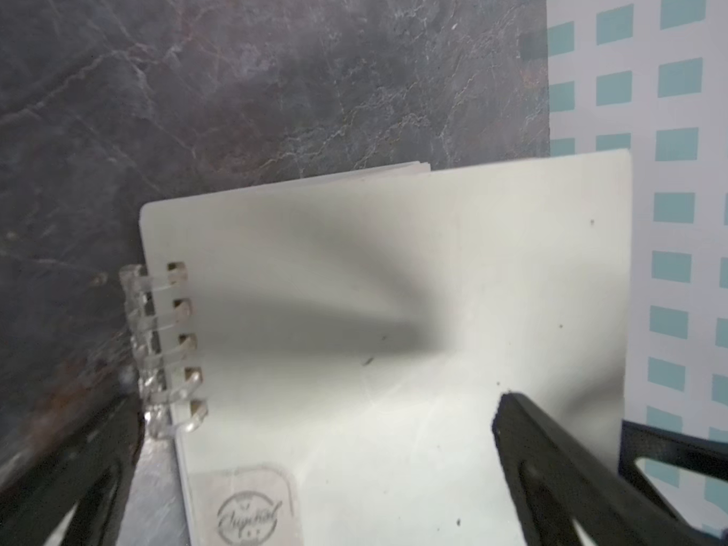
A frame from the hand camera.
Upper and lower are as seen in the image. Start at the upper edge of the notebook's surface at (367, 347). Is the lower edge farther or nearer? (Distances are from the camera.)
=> Farther
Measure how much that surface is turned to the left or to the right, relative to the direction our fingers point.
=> Right by 10°
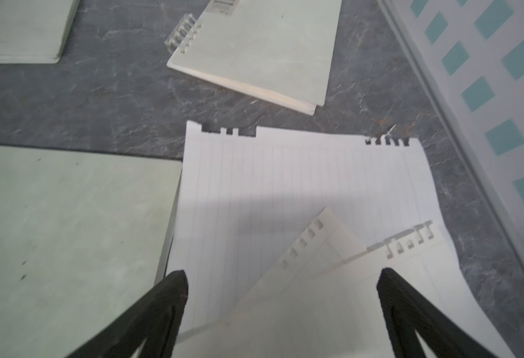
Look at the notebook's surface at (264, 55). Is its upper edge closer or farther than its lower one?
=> Farther
